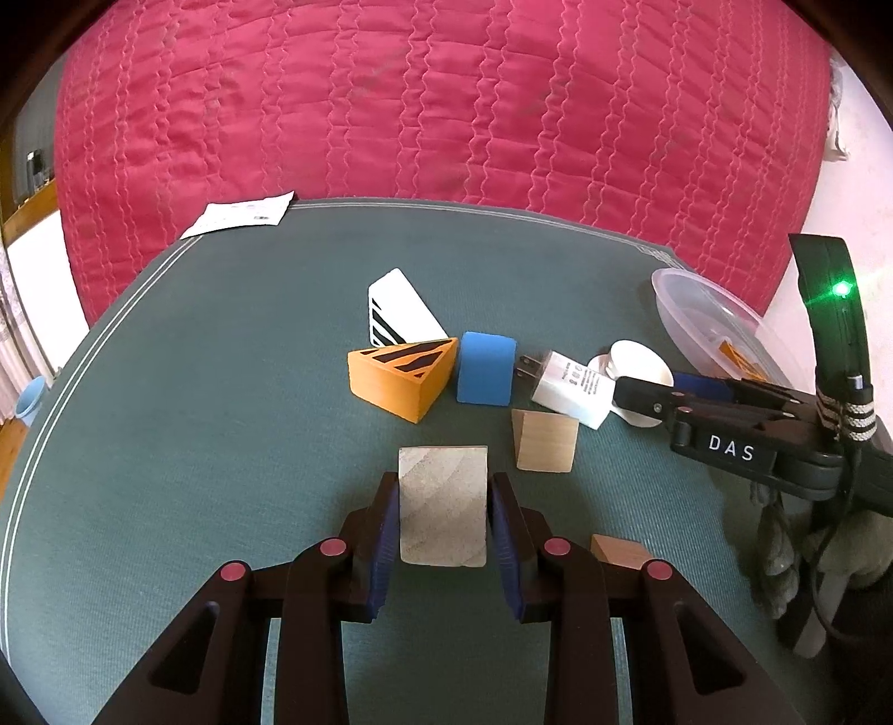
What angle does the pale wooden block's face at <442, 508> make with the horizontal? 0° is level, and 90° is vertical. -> 39 deg
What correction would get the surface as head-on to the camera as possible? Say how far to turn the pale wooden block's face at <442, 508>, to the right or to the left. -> turn it right by 9 deg
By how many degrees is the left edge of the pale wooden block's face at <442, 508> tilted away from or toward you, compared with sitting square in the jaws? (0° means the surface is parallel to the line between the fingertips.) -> away by 9 deg
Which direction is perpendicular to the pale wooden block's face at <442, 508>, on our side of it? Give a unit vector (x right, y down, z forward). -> (-0.15, -0.20, -0.97)
